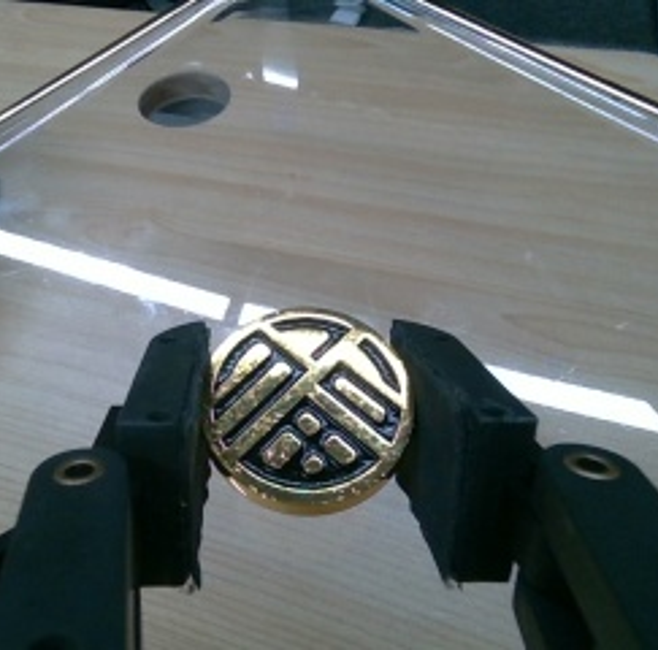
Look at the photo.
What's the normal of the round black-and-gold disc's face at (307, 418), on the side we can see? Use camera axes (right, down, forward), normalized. [0.01, -0.46, -0.89]
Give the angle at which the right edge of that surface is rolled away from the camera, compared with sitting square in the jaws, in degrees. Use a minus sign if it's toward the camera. -7
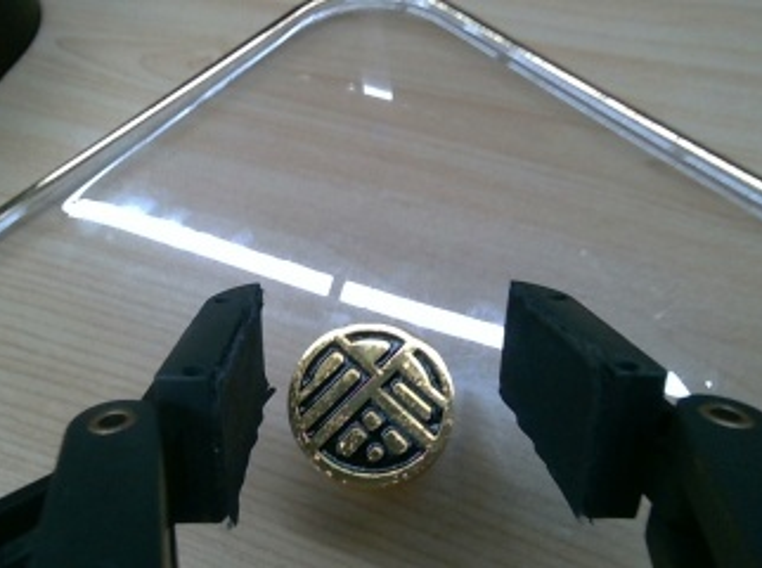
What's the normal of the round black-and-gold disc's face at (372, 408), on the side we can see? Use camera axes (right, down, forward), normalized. [0.00, -0.25, -0.97]
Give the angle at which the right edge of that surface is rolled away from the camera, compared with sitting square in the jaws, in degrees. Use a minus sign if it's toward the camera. -5
